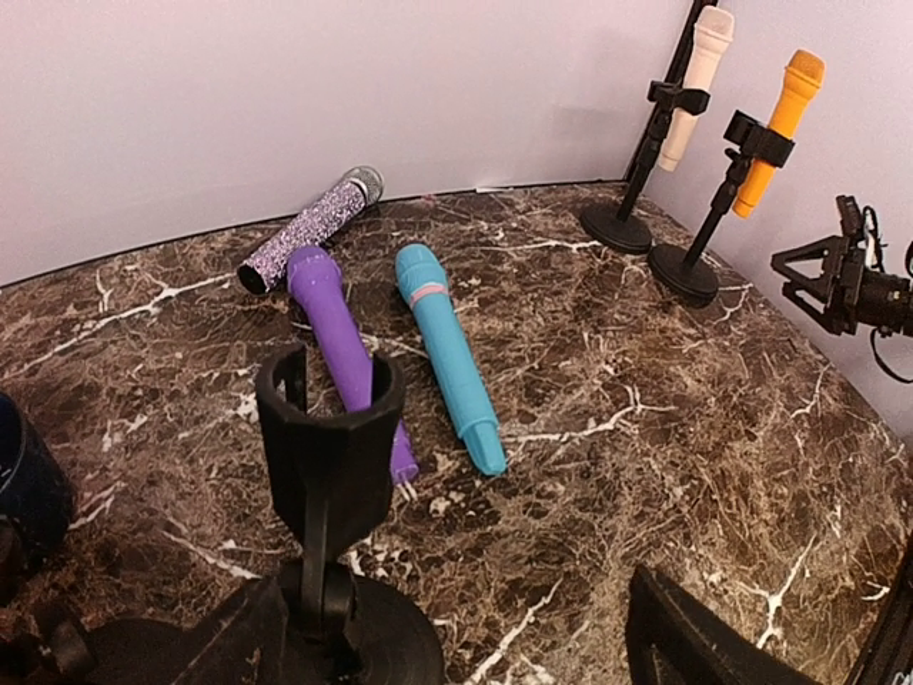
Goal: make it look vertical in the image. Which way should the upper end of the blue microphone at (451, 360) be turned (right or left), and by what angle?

turn it right by 20 degrees

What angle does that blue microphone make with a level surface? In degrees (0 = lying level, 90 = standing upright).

5 degrees

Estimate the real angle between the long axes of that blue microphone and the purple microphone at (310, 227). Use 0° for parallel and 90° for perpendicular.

40 degrees

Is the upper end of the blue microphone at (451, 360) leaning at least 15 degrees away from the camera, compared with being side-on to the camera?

yes

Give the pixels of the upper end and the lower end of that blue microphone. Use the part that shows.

(409, 245) and (494, 476)

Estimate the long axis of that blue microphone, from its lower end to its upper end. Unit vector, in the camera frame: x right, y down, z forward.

[-0.30, -0.77, 0.56]

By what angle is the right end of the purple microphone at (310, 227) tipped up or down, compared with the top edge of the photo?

up by 39 degrees

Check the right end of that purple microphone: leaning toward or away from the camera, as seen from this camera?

away from the camera

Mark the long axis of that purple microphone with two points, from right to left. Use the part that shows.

(379, 174) and (242, 284)

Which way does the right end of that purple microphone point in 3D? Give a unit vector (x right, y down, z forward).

[0.36, -0.61, 0.71]

